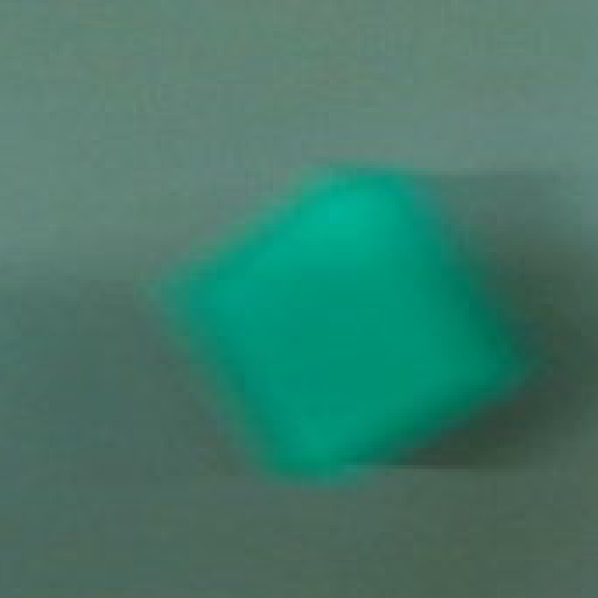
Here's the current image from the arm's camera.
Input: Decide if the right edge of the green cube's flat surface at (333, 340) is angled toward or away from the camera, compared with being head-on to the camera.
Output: Toward.
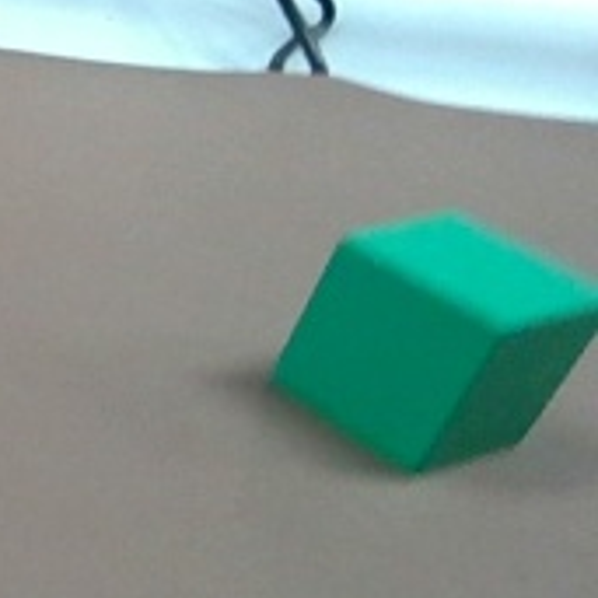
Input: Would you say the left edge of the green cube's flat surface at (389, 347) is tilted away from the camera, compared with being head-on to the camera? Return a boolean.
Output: True
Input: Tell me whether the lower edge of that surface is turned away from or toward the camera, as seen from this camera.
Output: Away.
